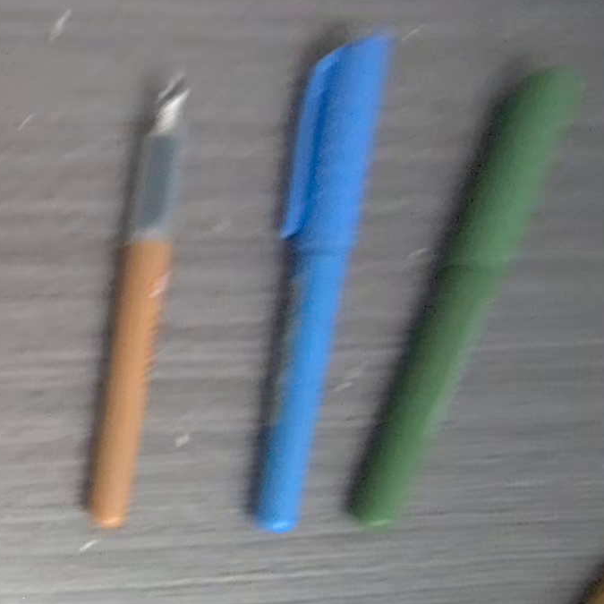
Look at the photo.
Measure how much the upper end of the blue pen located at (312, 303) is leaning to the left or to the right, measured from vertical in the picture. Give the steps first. Ends: upper (352, 39); lower (275, 533)
Result: Right by 9 degrees.
